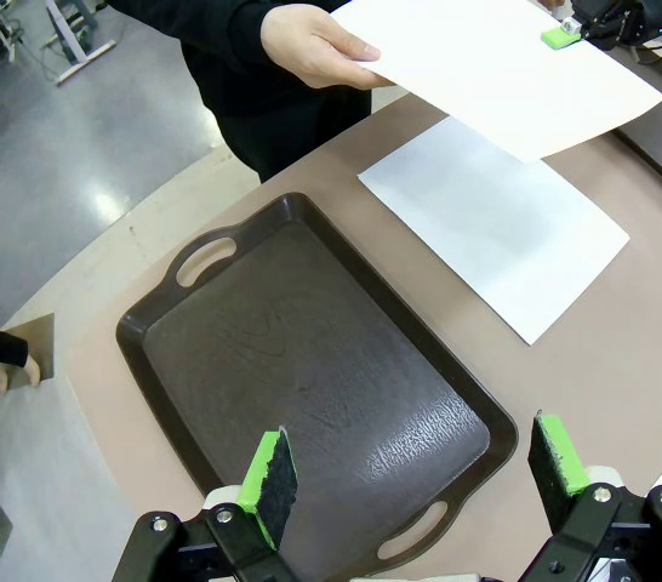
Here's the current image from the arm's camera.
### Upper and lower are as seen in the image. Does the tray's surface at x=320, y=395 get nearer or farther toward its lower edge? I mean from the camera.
Nearer

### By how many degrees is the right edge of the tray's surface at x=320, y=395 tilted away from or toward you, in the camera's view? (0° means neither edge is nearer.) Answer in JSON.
{"direction": "toward", "degrees": 10}

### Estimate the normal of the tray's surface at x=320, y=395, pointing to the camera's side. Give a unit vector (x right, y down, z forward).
(-0.14, -0.39, -0.91)

